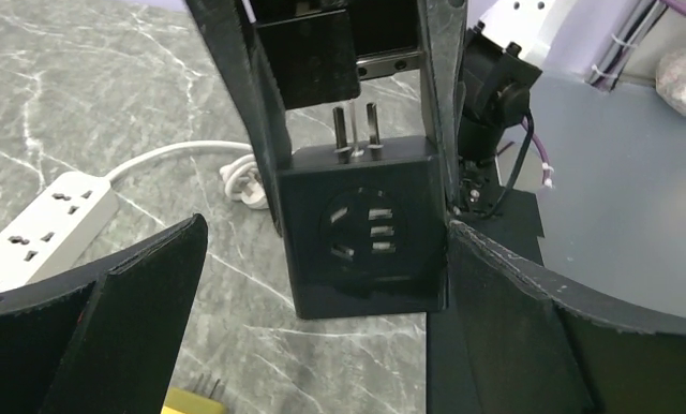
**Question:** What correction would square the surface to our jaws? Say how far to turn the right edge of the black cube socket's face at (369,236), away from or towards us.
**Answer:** Turn it away from us by 5°

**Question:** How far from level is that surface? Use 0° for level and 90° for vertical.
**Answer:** 61°

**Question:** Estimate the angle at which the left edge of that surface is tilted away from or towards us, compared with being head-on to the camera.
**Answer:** Away from us by 2°

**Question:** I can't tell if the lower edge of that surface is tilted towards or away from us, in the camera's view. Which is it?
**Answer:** Away from us

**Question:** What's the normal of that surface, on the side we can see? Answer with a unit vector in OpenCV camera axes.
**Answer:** (-0.09, 0.31, -0.95)

